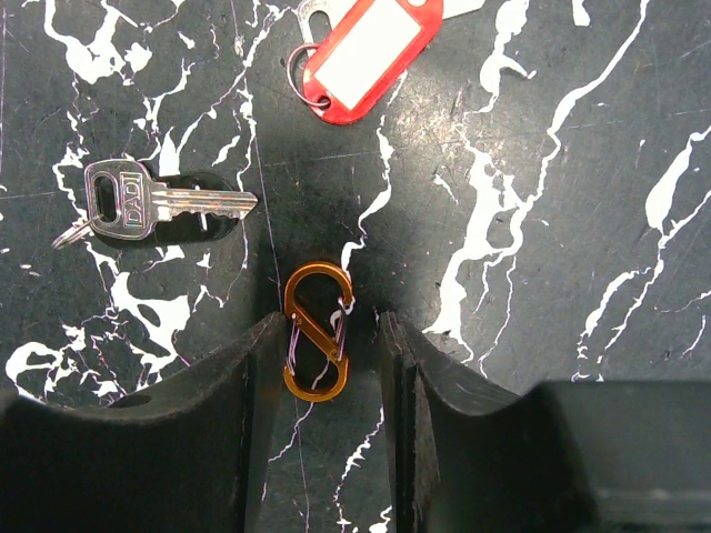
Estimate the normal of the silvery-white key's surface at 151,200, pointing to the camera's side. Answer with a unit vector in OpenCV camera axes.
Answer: (0.01, 0.25, -0.97)
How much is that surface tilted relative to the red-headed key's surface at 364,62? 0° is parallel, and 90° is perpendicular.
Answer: 1 degree
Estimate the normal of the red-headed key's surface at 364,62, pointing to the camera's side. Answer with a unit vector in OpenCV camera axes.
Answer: (0.03, 0.26, -0.96)
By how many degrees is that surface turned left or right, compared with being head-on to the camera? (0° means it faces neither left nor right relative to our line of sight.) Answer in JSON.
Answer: {"direction": "right", "degrees": 3}
